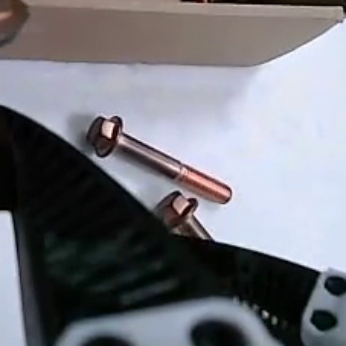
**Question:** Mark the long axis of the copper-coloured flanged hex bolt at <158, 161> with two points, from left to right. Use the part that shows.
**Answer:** <90, 125> and <230, 198>

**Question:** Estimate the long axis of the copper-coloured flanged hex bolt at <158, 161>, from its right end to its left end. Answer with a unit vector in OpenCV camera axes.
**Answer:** (-0.80, -0.40, -0.45)

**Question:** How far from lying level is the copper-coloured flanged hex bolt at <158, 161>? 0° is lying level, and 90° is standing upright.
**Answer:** 5 deg

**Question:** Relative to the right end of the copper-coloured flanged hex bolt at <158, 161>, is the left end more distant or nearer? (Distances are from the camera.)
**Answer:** nearer

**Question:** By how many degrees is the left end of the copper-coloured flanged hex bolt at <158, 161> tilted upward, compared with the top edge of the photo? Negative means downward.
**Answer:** 28

